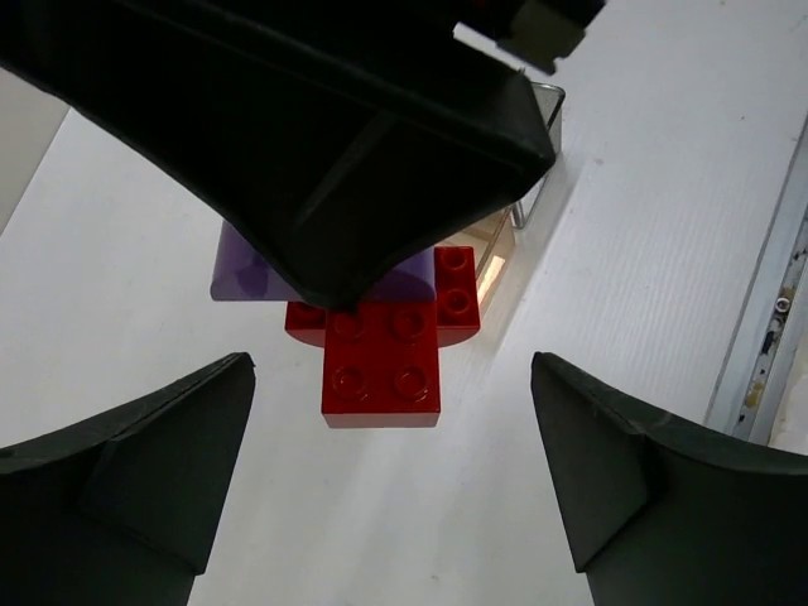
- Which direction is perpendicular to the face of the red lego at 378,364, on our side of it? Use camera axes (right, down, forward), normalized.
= (-0.07, -0.19, -0.98)
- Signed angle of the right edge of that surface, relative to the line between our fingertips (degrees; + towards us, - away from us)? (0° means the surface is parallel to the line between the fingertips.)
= 4
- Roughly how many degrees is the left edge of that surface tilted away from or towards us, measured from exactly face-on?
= 7 deg away
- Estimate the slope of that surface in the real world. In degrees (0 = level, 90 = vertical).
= 14 deg
